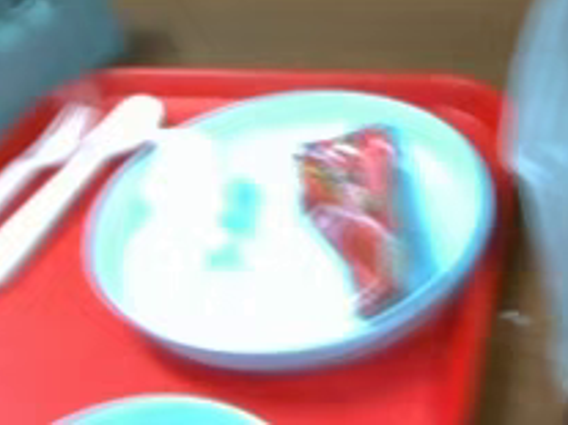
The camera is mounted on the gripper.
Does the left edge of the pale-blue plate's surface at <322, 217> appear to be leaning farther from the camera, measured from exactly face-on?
yes
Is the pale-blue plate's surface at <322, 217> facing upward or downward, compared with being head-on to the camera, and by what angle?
50 deg up
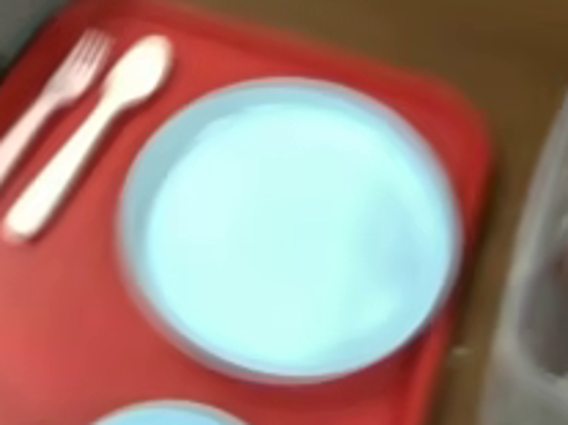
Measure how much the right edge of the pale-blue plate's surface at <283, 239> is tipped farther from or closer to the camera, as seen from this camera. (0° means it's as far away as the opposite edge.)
1 deg farther
